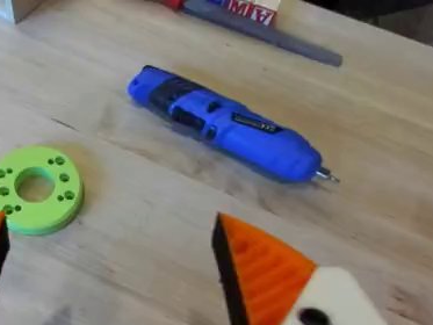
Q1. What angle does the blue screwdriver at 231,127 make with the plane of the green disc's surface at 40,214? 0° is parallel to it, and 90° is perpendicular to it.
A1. 3 deg.

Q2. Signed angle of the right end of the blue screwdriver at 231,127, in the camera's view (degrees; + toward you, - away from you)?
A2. 5

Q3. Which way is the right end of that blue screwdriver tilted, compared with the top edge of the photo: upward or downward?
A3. Down.

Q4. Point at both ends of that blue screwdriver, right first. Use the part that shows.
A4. 336,183 and 133,76

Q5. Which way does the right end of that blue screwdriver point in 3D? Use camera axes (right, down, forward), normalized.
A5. x=0.86, y=0.50, z=-0.07

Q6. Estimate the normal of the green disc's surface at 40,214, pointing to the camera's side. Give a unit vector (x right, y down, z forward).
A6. x=0.28, y=-0.49, z=-0.82

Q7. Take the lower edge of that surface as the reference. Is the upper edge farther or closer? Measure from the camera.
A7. Farther.

